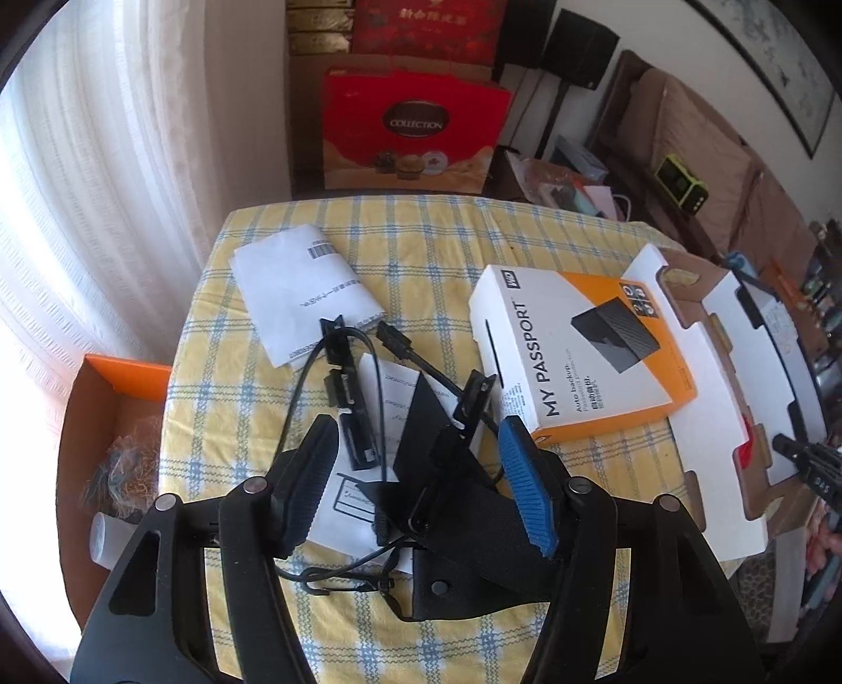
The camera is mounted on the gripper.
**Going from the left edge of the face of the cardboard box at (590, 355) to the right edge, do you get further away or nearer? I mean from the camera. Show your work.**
Normal (right, down, forward): [0.15, -0.53, -0.83]
Result: further away

